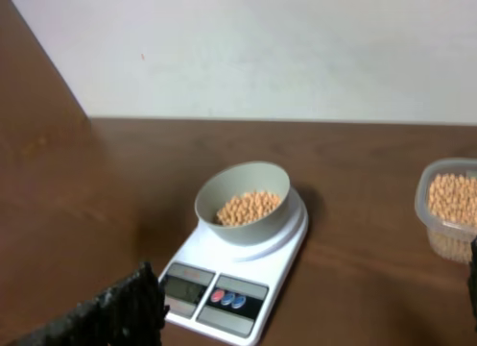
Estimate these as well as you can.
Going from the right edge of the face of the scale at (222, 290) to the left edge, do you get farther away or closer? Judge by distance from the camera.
Farther away

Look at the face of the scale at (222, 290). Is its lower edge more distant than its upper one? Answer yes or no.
No

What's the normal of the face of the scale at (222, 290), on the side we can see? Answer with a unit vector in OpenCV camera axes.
(-0.34, -0.71, -0.61)

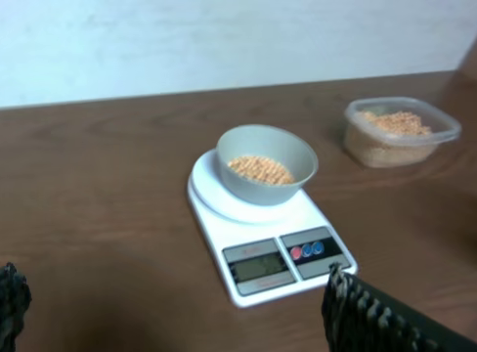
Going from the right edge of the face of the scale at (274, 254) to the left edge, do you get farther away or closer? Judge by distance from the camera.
Closer

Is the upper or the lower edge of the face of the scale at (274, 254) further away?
The upper edge

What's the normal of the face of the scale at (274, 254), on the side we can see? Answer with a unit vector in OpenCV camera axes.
(0.24, -0.66, -0.71)

